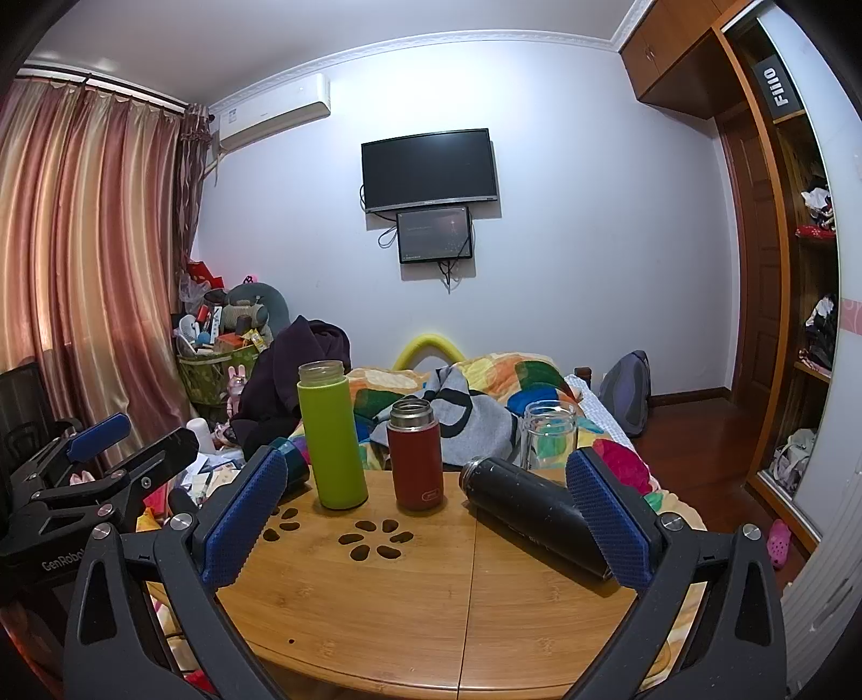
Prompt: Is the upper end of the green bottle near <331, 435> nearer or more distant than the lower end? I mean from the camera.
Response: Nearer.

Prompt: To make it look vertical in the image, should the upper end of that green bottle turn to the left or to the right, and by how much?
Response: Turn it right by 7 degrees.

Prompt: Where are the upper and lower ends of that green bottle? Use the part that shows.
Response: <324, 360> and <343, 509>

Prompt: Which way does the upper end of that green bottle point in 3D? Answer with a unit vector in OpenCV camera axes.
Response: (-0.04, -0.99, -0.12)

